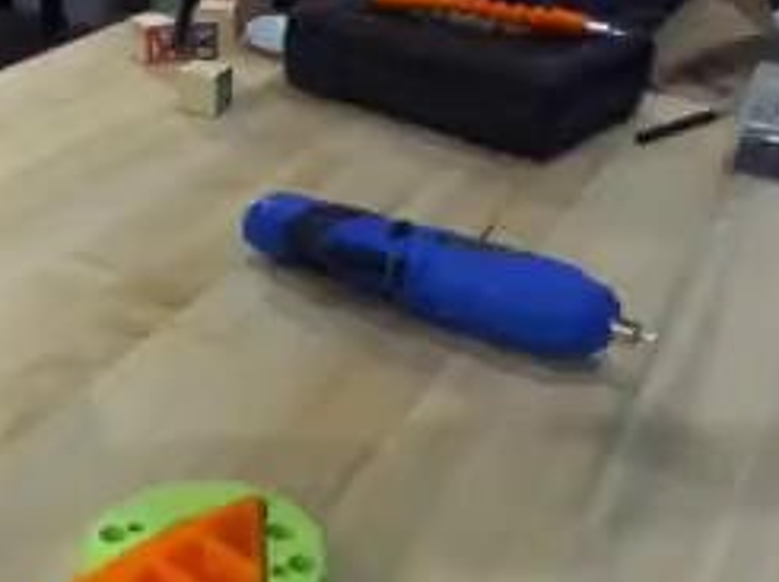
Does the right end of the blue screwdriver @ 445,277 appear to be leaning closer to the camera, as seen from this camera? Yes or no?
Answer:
Yes
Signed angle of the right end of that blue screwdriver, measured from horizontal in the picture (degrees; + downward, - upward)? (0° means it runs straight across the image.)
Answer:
18
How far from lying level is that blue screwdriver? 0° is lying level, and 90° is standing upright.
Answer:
0°
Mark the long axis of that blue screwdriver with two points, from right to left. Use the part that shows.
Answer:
650,345 and 246,210
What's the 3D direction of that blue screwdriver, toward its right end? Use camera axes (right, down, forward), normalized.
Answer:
x=0.86, y=0.30, z=-0.42
